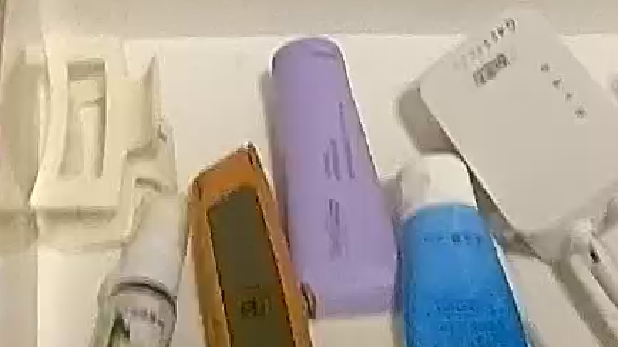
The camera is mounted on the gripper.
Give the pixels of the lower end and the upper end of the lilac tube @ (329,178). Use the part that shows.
(362,316) and (297,40)
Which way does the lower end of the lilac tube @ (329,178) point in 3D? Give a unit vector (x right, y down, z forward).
(0.20, 0.87, -0.46)
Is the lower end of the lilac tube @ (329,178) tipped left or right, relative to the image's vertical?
right
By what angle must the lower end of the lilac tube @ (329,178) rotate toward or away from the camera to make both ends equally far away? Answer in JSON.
{"turn": "away", "degrees": 27}
